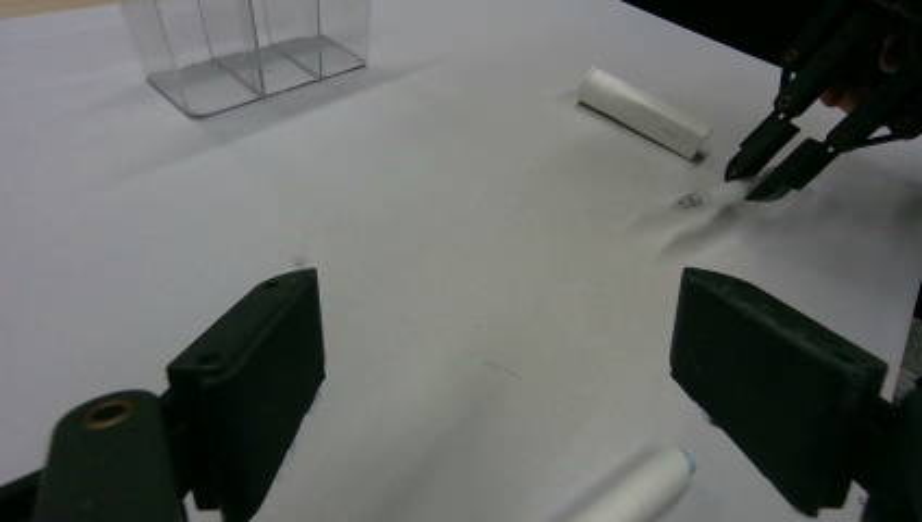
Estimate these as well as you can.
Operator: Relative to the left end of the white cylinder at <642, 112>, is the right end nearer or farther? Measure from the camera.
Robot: Nearer
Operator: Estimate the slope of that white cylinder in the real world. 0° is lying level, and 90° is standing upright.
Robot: 2 deg
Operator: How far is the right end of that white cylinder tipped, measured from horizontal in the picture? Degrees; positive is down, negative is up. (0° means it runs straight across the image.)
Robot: 28
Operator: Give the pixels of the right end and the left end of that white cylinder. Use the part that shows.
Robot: <703, 144> and <583, 82>
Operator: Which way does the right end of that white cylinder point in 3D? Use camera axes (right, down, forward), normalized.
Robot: [0.78, 0.56, -0.30]
